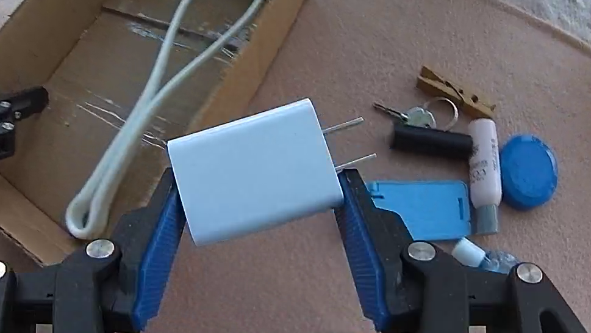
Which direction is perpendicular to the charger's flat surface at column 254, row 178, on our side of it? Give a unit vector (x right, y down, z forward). x=0.08, y=-0.12, z=-0.99
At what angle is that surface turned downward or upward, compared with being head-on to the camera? 5 degrees up
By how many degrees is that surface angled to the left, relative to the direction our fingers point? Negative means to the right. 1
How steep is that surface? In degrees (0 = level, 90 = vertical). 13 degrees
